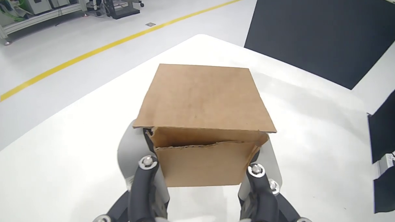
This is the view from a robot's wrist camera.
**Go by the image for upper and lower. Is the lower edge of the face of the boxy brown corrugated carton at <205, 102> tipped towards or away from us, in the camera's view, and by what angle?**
51° towards

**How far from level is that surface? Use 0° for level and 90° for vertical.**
3°

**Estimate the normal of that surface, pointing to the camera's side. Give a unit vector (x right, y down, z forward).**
[0.03, -0.74, -0.67]

